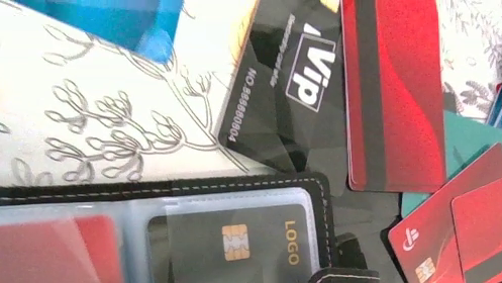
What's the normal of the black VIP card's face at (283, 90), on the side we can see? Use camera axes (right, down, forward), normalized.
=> x=0.43, y=-0.20, z=-0.88
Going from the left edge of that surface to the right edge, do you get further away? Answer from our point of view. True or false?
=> true
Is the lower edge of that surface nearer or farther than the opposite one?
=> nearer
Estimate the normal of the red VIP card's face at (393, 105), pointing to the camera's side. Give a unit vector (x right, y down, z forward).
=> x=0.40, y=-0.20, z=-0.89
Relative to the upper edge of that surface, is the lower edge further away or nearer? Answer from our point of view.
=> nearer
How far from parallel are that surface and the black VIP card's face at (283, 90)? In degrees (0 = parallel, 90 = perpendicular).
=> 2 degrees
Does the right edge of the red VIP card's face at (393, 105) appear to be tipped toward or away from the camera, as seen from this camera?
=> away
